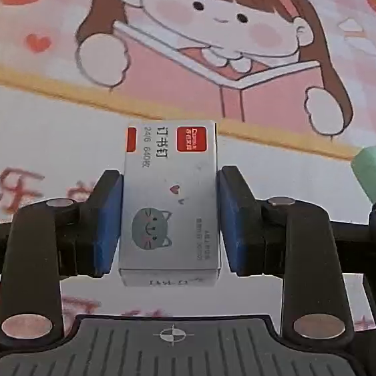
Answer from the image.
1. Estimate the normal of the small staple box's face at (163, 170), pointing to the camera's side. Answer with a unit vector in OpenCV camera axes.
x=0.05, y=-0.37, z=-0.93
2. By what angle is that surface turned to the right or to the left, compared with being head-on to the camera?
1° to the right
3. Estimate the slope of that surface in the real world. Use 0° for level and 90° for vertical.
18°
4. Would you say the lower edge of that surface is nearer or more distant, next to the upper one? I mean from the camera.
Nearer
